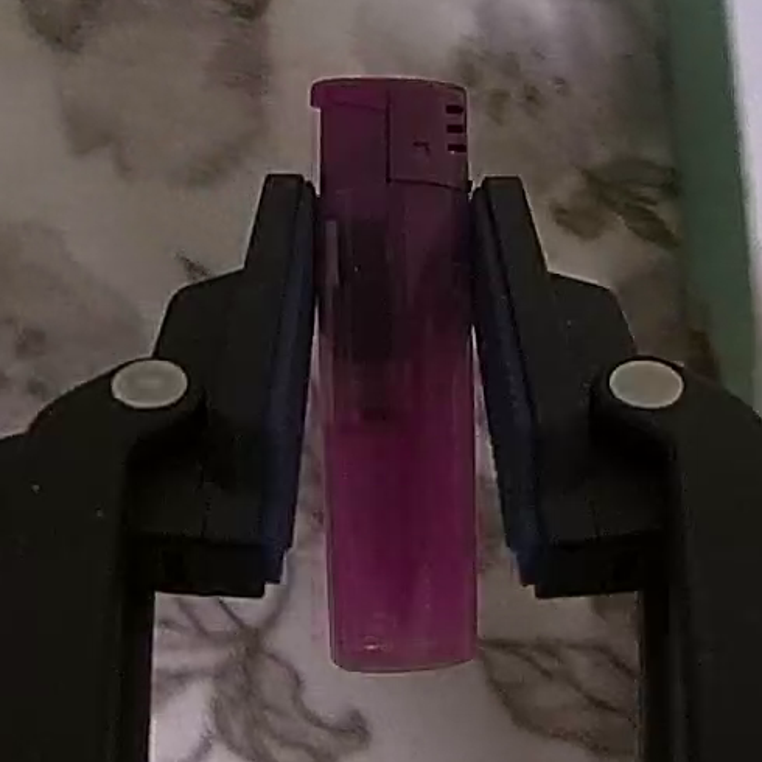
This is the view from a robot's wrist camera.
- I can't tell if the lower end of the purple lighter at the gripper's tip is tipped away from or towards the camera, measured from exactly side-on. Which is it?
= away
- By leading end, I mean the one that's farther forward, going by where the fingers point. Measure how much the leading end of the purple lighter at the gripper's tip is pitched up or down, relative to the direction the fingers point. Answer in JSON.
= {"direction": "up", "degrees": 61}
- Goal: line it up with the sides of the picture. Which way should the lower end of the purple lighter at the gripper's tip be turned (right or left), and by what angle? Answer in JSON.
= {"turn": "left", "degrees": 2}
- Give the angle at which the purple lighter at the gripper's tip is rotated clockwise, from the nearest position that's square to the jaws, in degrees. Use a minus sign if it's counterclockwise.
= -2
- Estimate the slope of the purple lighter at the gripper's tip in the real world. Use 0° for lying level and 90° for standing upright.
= 7°
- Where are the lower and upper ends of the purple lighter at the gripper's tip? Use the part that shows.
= <408, 670> and <388, 77>
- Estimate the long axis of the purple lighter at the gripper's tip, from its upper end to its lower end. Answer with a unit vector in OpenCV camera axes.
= x=0.03, y=0.98, z=0.20
